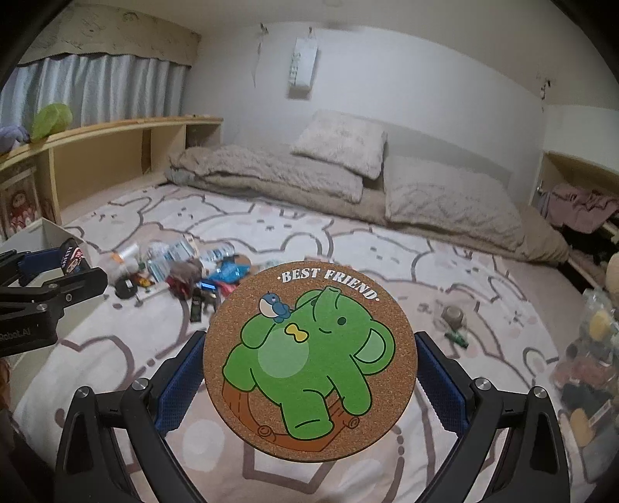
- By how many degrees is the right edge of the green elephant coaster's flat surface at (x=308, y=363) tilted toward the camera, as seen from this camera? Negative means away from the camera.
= 1
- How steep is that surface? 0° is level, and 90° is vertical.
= 25°.
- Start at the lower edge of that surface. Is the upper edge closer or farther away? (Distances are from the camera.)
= Farther away.
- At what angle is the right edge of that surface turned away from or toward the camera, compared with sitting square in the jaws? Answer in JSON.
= {"direction": "none", "degrees": 0}
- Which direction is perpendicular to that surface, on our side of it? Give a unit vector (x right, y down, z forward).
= x=-0.01, y=-0.62, z=-0.78
